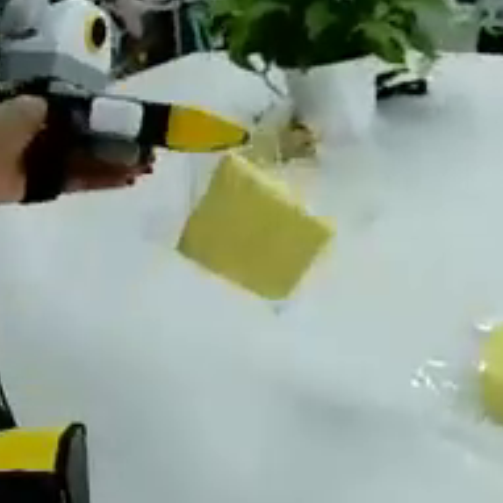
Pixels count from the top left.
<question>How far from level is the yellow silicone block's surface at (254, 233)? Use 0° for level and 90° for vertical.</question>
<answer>81 deg</answer>
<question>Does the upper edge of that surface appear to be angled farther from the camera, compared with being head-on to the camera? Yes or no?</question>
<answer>No</answer>
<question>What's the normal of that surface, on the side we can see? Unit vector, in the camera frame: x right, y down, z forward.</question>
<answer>x=-0.01, y=0.35, z=-0.94</answer>
